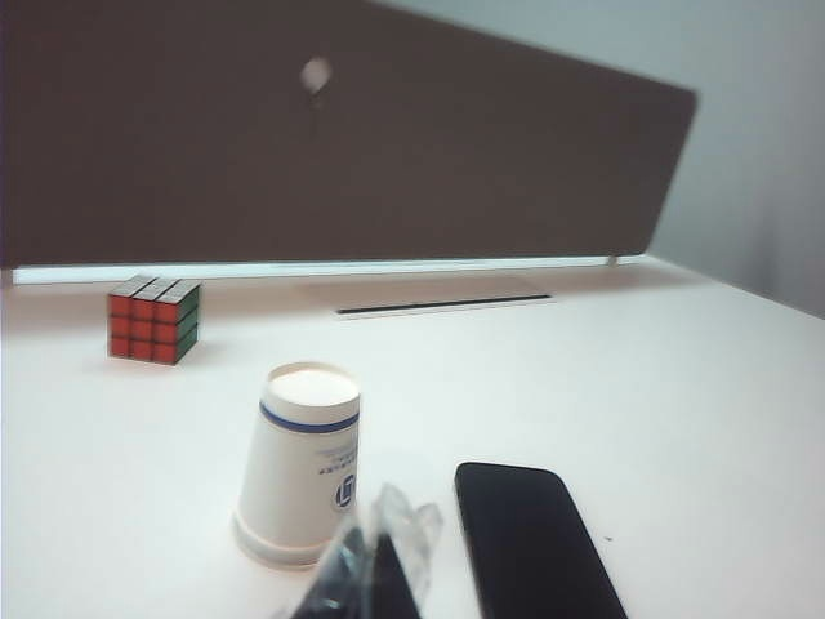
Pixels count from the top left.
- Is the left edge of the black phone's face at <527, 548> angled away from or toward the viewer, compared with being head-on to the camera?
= toward
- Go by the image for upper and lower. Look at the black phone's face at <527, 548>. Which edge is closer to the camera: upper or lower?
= lower
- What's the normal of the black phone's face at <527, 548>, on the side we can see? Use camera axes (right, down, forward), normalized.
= [0.17, -0.92, -0.36]
